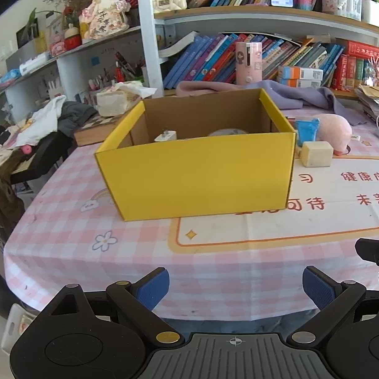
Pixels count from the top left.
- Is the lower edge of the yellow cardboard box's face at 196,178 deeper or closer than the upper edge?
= deeper
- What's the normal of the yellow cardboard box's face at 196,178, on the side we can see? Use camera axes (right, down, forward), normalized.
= [-0.07, 0.63, -0.78]
